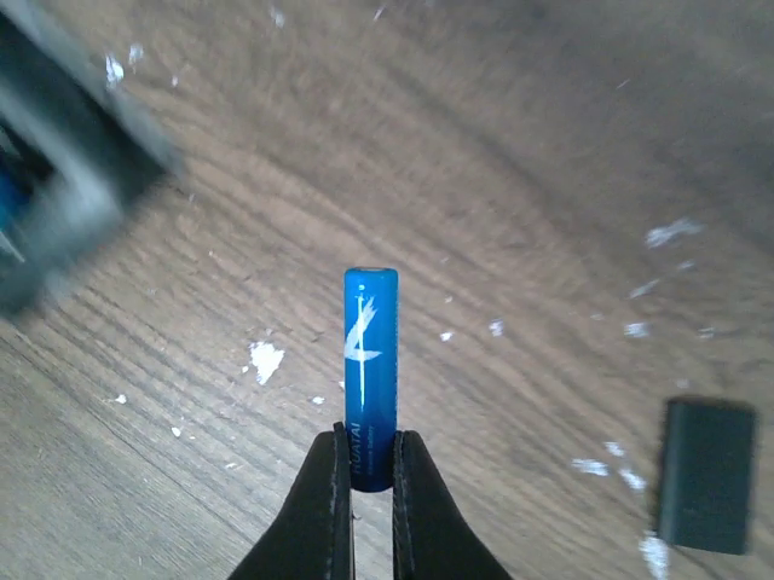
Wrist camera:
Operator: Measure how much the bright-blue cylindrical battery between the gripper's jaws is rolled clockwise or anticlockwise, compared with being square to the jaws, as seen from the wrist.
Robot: 0 degrees
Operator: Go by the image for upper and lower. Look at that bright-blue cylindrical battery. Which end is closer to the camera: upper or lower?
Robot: The upper end
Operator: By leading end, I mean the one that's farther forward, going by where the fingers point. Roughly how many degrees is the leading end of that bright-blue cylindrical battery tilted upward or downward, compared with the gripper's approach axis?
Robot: 75 degrees upward
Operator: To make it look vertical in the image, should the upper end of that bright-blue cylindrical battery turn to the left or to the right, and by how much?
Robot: 0 degrees
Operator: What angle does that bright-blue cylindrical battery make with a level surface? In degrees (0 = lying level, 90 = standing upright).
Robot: 9 degrees
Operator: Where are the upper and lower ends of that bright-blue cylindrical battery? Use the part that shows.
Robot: column 371, row 268 and column 371, row 491
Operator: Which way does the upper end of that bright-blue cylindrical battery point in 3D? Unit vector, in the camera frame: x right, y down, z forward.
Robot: (0.00, -0.98, -0.18)
